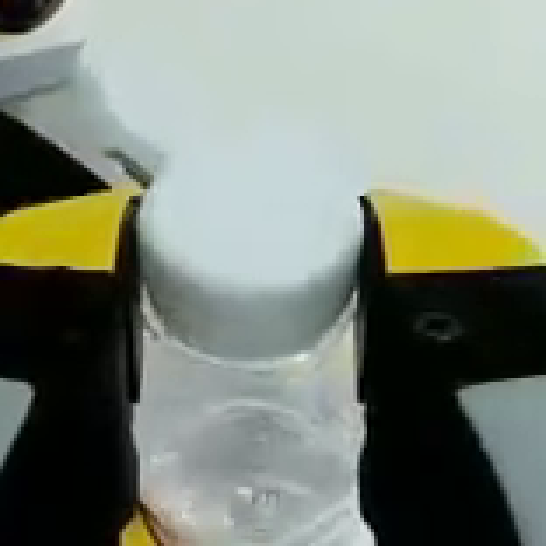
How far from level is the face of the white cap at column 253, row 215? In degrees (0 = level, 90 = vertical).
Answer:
19 deg.
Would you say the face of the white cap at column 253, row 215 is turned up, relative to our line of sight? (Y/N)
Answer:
Y
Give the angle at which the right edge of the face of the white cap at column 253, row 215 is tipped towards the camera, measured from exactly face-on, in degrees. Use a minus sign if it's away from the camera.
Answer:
-6
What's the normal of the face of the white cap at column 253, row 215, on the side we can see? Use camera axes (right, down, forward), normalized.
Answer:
(0.11, -0.34, -0.93)
